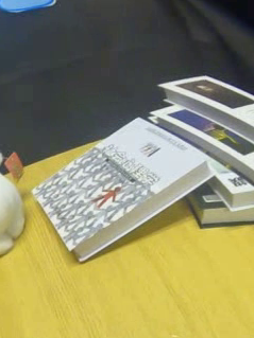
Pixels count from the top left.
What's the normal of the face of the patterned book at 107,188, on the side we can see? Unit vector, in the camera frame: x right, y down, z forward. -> [-0.39, -0.69, -0.61]
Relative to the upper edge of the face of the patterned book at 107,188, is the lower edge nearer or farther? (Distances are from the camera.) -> nearer
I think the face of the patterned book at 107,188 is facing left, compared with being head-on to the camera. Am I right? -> yes
